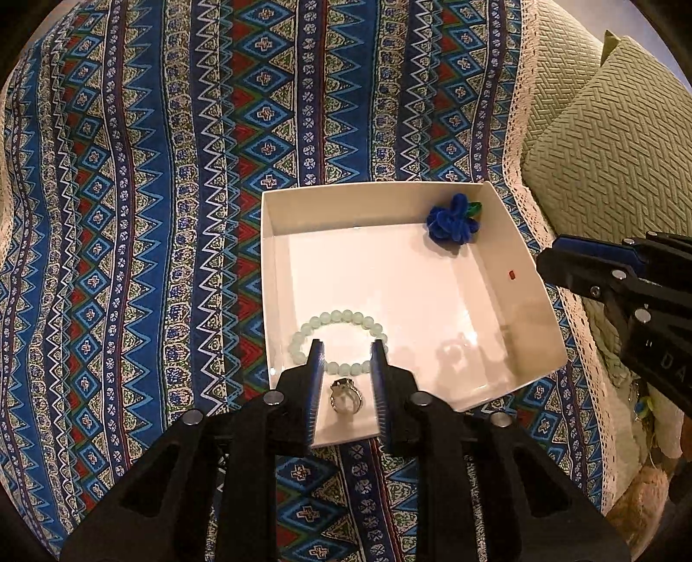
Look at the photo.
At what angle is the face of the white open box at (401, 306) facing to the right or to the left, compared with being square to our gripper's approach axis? 5 degrees right
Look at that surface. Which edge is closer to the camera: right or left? left
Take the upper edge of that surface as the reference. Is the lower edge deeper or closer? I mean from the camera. closer
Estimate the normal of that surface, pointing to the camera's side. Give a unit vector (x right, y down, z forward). (0.08, -0.45, -0.89)
